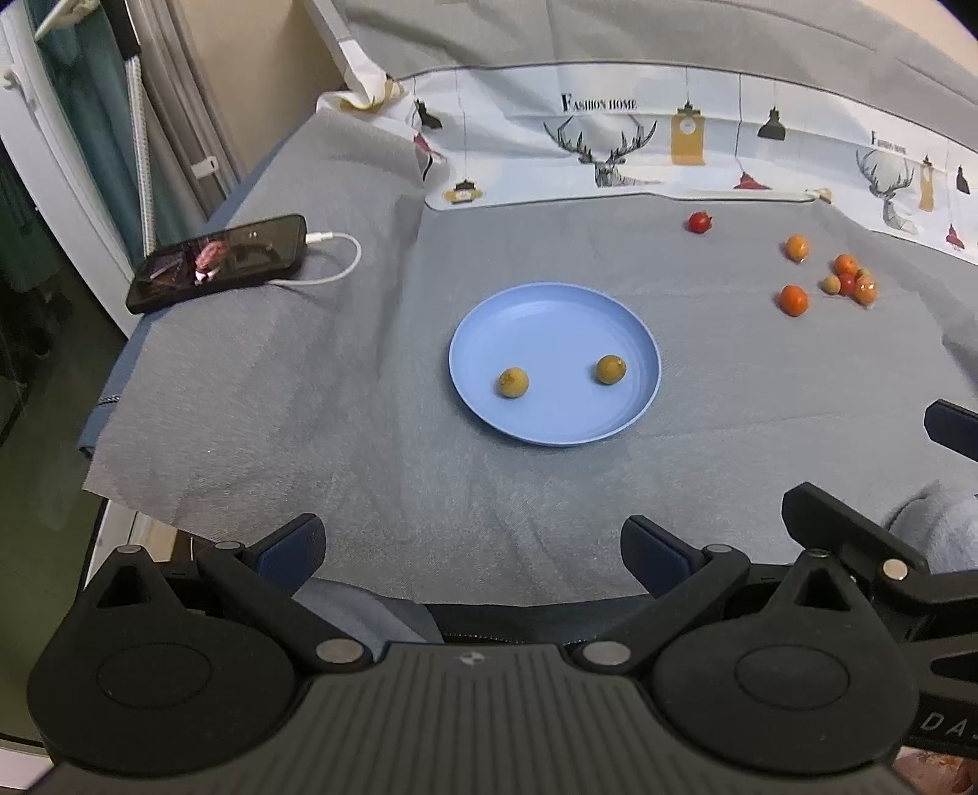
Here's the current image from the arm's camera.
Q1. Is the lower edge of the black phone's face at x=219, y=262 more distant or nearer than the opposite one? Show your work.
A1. Normal (right, down, forward): x=0.07, y=-0.55, z=-0.83
Result: nearer

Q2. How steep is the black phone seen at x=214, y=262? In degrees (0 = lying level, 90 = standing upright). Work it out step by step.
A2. Ends: left x=123, y=292; right x=308, y=239
Axis, right to left (right, down, forward): x=-0.96, y=0.19, z=-0.22
Up: x=-0.07, y=-0.57, z=-0.82
Result: 8°

